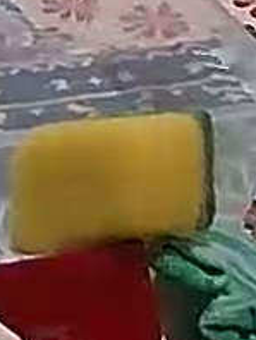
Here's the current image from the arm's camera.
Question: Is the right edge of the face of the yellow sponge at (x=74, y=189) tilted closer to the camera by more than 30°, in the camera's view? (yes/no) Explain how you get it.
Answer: Normal (right, down, forward): (-0.61, 0.13, -0.78)
Result: yes

